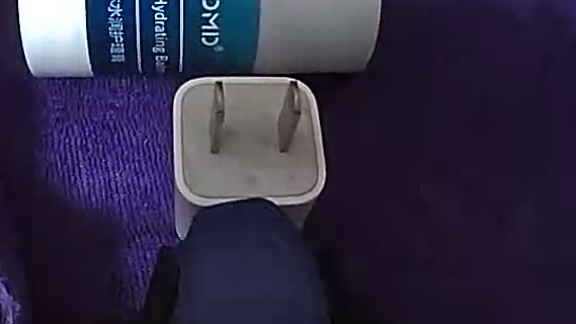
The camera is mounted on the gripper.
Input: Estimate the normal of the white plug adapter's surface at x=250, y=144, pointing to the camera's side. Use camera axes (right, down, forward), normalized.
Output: (0.19, -0.34, -0.92)
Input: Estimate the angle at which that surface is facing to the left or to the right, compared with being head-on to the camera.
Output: Right by 8°.
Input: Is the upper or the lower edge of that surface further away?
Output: Upper.
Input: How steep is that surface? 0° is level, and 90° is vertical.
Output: 2°.
